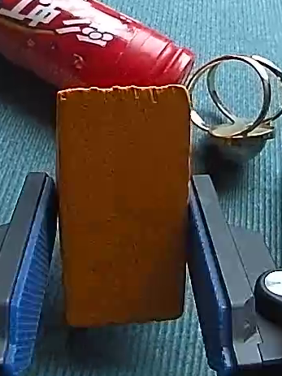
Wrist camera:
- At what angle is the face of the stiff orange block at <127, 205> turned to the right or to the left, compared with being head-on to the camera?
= right by 6 deg
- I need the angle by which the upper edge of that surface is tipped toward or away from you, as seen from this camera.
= toward by 20 deg
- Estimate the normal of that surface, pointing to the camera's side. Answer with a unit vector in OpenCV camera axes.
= (0.13, 0.30, -0.95)
